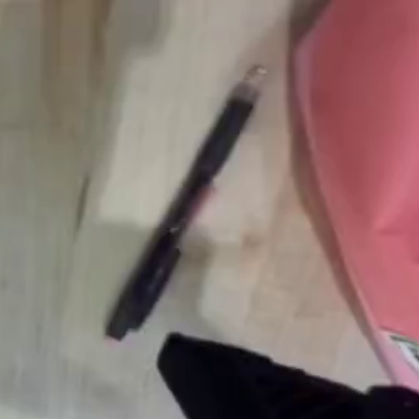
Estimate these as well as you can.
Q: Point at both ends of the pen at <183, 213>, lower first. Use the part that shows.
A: <117, 340> and <259, 66>
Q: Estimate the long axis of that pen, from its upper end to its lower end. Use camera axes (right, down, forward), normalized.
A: x=-0.41, y=0.91, z=0.03
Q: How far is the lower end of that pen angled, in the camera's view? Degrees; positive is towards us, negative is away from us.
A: -3
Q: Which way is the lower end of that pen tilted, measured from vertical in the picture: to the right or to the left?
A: Left
